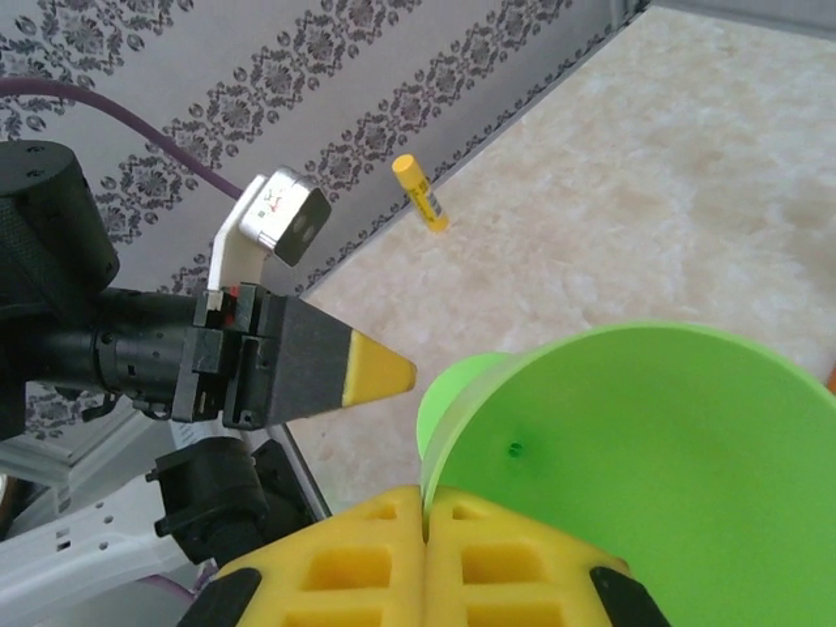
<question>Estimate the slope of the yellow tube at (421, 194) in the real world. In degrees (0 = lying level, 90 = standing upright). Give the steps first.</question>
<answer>Ends: upper (399, 156); lower (442, 230)
Axis, lower to upper (right, down, forward): (-0.41, -0.53, -0.75)
Up: (-0.40, -0.52, -0.75)
Result: 89°</answer>
